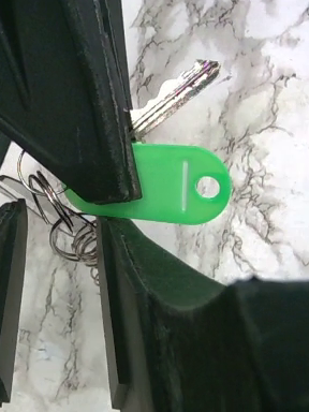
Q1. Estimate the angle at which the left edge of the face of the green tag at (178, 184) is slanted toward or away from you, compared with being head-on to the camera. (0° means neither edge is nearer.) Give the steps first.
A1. Normal (right, down, forward): x=-0.13, y=0.26, z=-0.96
Result: Away by 5°.

